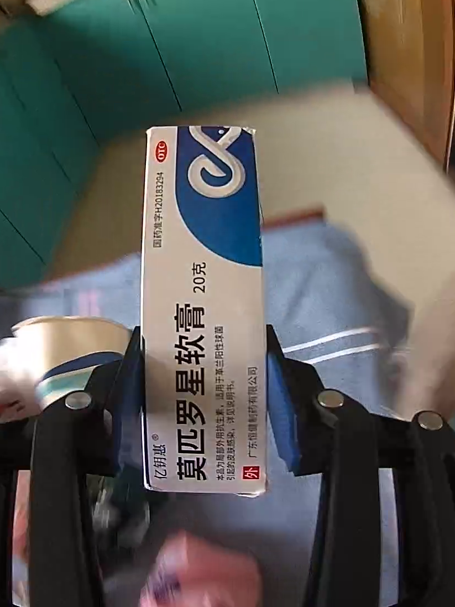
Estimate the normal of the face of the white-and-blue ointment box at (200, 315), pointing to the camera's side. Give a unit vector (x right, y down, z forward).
[0.04, -0.10, -0.99]
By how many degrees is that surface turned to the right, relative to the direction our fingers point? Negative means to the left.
-2
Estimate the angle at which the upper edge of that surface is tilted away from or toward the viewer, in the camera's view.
4 degrees away from the viewer
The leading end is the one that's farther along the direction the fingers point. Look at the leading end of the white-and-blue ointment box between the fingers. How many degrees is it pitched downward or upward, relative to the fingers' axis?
61 degrees upward
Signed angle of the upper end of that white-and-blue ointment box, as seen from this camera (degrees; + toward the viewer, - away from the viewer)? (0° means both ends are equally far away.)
-5
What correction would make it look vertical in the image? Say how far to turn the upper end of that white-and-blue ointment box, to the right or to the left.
0 degrees
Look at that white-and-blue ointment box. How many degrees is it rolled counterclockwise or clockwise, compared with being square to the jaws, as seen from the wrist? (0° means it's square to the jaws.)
0 degrees
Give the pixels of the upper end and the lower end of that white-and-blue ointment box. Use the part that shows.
(203, 124) and (204, 500)
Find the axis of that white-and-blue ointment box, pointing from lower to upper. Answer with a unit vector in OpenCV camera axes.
[-0.01, -1.00, 0.09]
